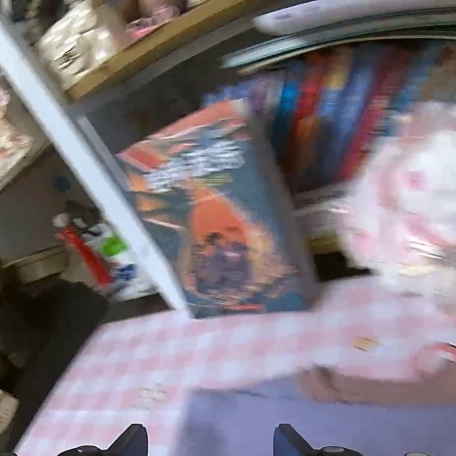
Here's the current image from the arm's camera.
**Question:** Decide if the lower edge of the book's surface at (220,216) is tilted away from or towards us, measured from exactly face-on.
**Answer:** Away from us

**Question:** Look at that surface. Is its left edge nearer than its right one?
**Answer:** Nope

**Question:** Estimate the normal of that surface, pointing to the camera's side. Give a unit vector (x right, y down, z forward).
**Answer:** (-0.51, 0.35, -0.79)

